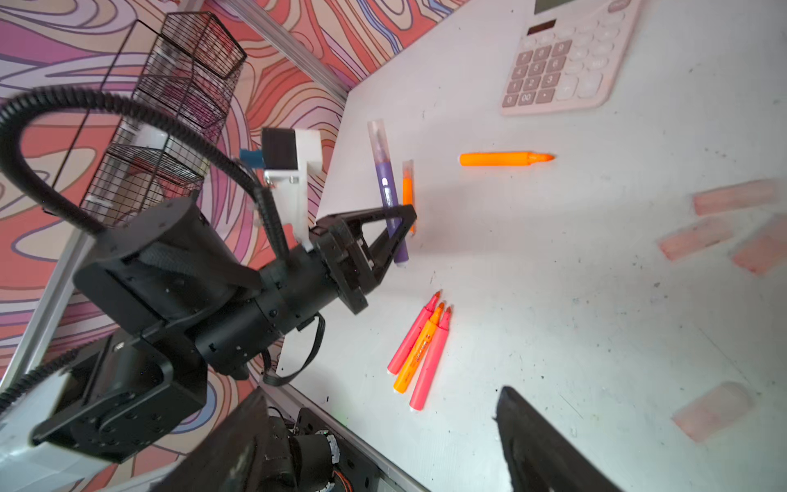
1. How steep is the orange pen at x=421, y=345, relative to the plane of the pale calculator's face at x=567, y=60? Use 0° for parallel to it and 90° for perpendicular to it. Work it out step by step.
Ends: upper x=443, y=302; lower x=397, y=391
Axis, lower to upper (right, down, forward): [0.46, -0.89, -0.03]
Other normal: [-0.73, -0.19, -0.66]
Result: 9°
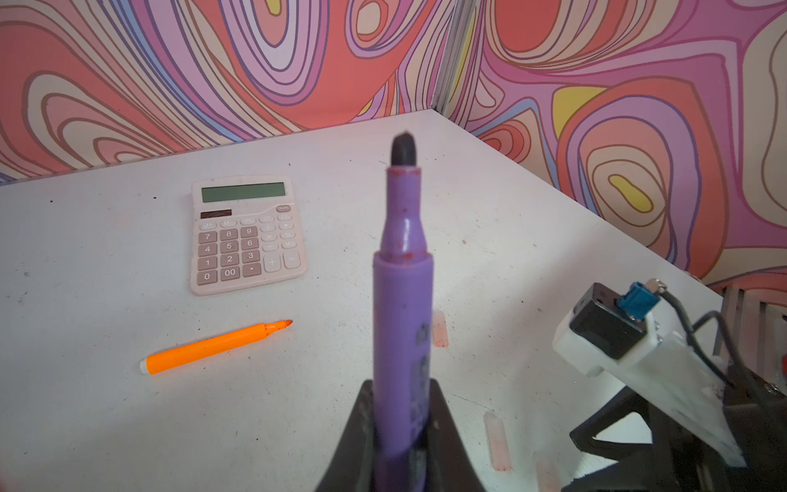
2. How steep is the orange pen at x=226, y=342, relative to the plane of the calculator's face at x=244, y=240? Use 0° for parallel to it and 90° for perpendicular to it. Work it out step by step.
Ends: right x=292, y=321; left x=140, y=368
Axis, left to right (right, down, forward): [0.88, -0.19, 0.43]
Other normal: [0.21, -0.57, -0.79]
Result: 2°
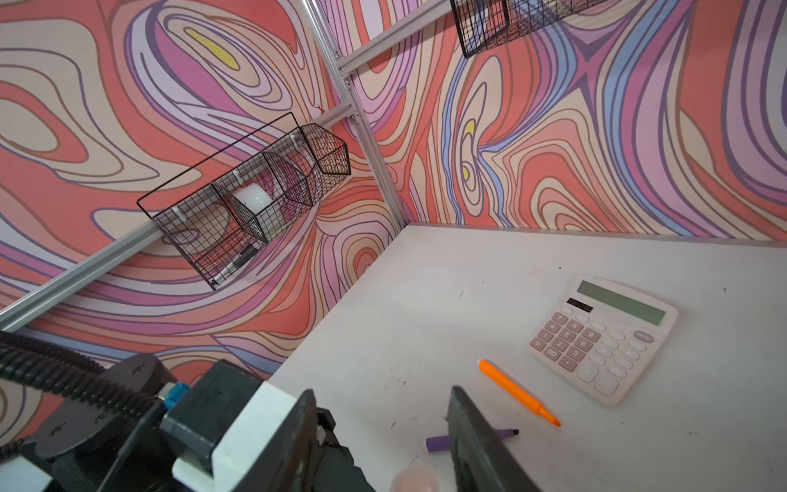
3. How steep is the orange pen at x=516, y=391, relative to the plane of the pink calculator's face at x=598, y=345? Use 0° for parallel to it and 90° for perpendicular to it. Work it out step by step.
Ends: left x=478, y=361; right x=560, y=426
Axis, right to left (right, down, forward): [-0.55, -0.27, 0.79]
Other normal: [-0.50, -0.70, -0.51]
Result: 3°
